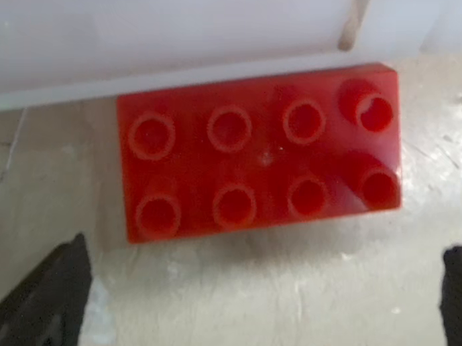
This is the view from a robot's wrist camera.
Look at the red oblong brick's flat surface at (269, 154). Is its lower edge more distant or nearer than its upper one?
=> more distant
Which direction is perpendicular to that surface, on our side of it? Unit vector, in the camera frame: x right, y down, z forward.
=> [0.03, 0.27, -0.96]
